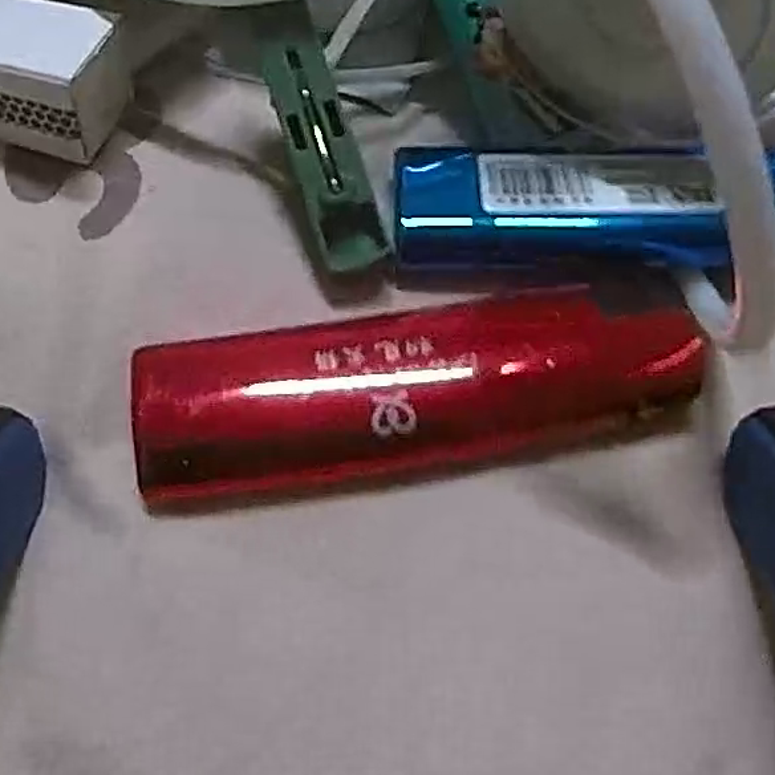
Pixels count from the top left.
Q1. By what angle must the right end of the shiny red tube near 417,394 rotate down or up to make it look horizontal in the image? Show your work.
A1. Ends: right 702,336; left 129,434
Result: Turn it down by 10°.

